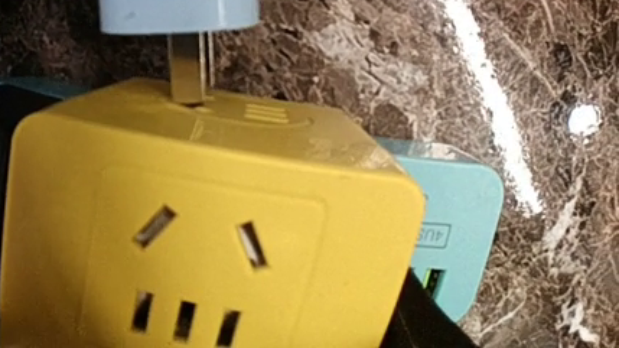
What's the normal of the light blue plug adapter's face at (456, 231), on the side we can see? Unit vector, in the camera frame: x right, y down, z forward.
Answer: [0.06, 0.20, -0.98]
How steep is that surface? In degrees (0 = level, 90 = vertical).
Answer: 1 deg.
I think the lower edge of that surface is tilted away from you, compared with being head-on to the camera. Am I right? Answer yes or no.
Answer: Yes.
